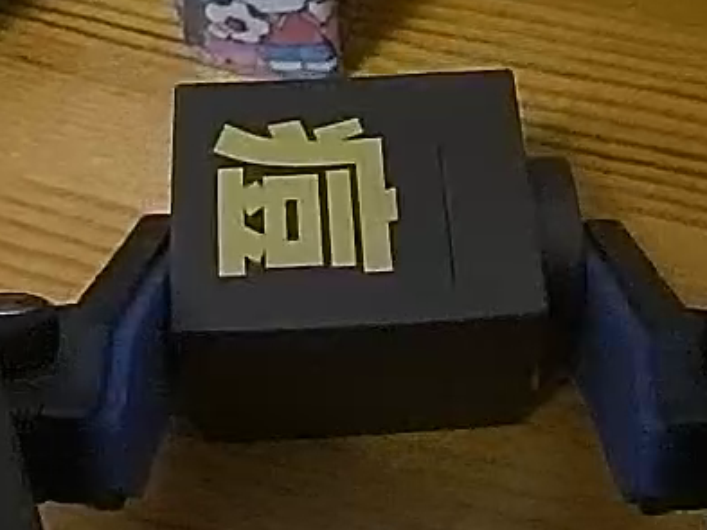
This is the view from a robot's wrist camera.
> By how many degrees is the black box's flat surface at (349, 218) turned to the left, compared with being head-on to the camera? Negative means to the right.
1
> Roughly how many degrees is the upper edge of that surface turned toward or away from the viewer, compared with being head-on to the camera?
31° away.
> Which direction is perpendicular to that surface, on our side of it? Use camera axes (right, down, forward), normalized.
(-0.02, -0.48, -0.87)
